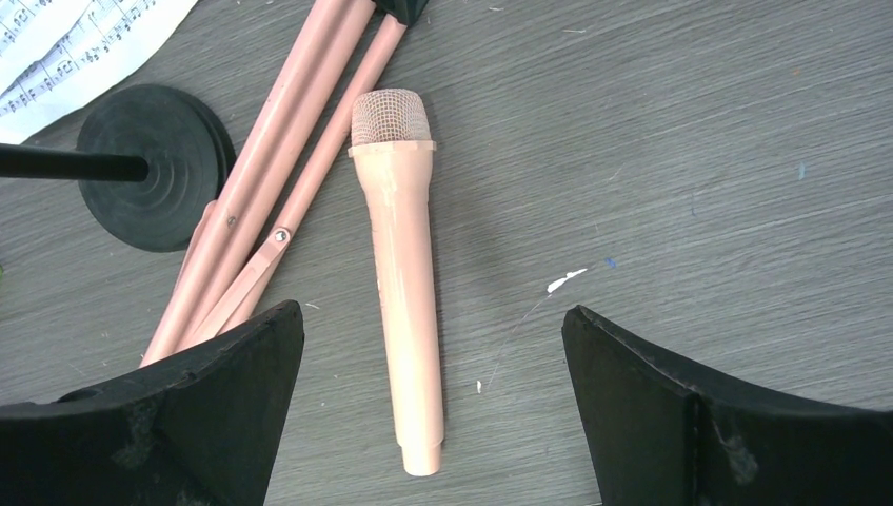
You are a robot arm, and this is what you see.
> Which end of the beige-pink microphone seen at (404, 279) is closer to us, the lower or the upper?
Upper.
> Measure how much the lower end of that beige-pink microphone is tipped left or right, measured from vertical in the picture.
Right by 6°.
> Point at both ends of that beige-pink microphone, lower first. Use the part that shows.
(426, 475) and (384, 89)
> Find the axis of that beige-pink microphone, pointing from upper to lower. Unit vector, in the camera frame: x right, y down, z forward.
[0.09, 0.98, 0.20]
